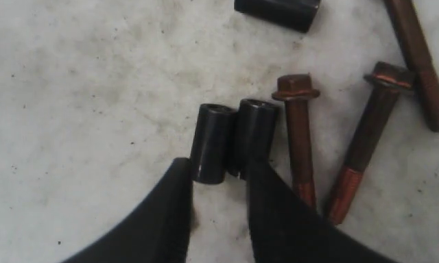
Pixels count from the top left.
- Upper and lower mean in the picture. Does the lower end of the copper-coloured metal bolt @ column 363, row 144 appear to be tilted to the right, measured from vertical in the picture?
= No.
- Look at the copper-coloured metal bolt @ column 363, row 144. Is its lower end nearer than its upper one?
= No.
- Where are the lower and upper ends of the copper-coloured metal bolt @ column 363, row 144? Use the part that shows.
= column 332, row 222 and column 396, row 66
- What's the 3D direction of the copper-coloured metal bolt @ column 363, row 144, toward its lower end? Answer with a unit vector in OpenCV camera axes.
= x=-0.29, y=0.90, z=0.32
